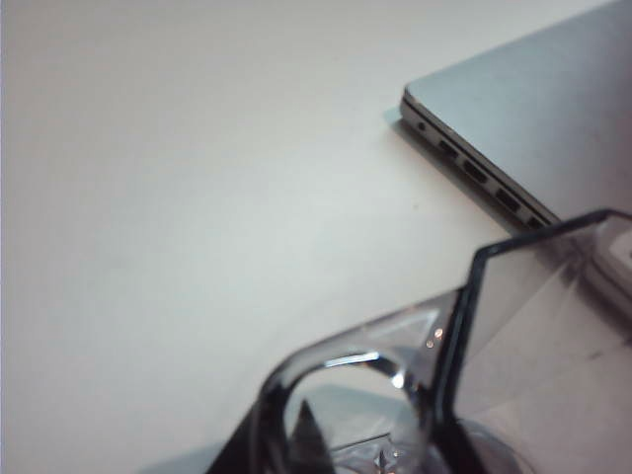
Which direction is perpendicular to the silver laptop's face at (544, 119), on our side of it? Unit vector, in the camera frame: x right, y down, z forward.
[0.18, -0.58, -0.80]
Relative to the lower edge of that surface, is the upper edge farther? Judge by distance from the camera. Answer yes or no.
yes
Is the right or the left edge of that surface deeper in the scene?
right
